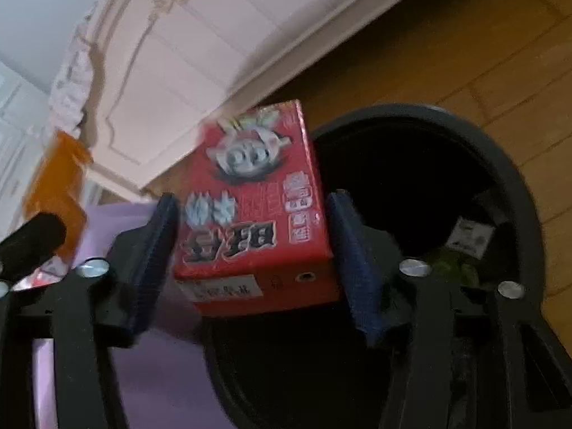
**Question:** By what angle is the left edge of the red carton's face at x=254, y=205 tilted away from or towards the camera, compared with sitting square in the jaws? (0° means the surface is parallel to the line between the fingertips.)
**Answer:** Away by 11°.

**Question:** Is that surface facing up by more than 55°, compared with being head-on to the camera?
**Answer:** No.

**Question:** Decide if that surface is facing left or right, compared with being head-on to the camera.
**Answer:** Left.

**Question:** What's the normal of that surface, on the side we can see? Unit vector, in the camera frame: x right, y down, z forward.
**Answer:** x=-0.12, y=-0.60, z=-0.79

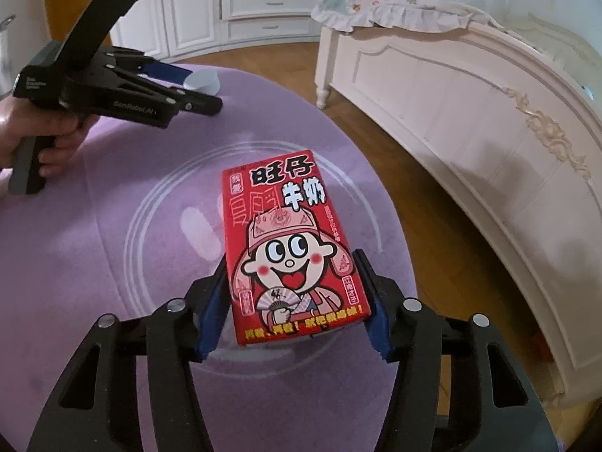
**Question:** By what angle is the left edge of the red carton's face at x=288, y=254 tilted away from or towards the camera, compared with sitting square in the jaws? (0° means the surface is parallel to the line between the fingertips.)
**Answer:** Away by 6°.

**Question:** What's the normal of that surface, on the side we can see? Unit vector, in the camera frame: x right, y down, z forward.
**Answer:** x=-0.06, y=-0.51, z=-0.86

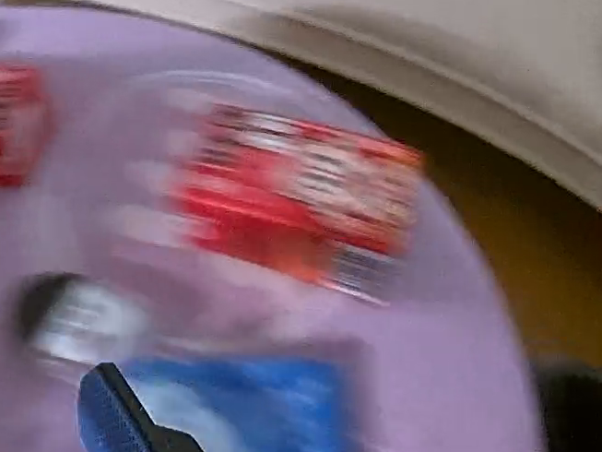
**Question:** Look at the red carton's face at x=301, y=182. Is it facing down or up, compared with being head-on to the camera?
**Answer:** Up.

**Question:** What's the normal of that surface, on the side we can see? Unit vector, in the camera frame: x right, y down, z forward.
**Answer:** x=0.08, y=-0.55, z=-0.83

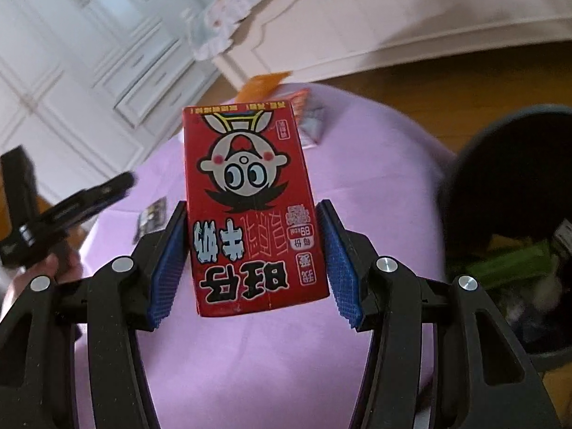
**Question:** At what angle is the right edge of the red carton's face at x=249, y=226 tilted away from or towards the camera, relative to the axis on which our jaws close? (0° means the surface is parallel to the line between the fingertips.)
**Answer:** Away by 4°.

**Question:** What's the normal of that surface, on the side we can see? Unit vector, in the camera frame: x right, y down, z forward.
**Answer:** x=0.19, y=-0.21, z=-0.96

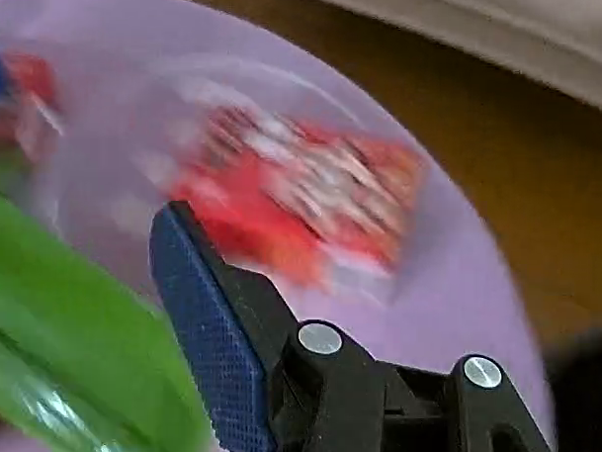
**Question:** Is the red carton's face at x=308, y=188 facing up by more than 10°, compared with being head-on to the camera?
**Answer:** Yes.

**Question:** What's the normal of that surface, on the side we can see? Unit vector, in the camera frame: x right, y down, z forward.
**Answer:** x=0.01, y=-0.50, z=-0.87

